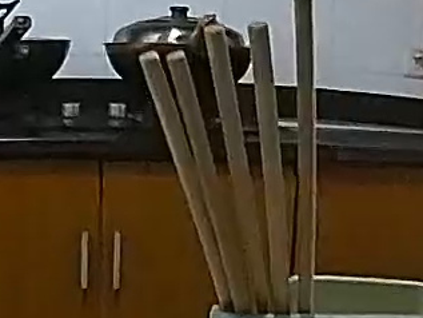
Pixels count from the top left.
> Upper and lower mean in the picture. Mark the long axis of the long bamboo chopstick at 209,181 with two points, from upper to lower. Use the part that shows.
171,51 and 244,312
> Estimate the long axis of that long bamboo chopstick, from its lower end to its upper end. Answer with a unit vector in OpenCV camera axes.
(-0.23, -0.86, -0.46)
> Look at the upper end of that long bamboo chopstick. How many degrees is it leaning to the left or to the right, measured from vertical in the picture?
16° to the left.
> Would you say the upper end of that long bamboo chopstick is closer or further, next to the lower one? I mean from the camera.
Closer.
